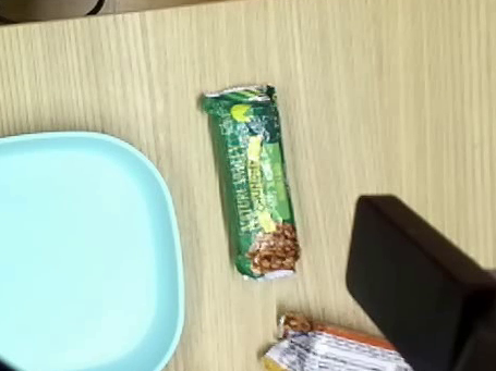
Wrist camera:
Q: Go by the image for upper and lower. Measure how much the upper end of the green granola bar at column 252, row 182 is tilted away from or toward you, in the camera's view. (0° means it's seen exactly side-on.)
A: 8 degrees toward
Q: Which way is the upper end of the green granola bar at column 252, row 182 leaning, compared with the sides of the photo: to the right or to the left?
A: left
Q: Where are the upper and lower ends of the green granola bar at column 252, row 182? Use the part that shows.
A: column 237, row 87 and column 268, row 279
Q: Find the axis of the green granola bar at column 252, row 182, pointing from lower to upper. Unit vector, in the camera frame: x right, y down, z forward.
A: (-0.14, -0.98, -0.14)
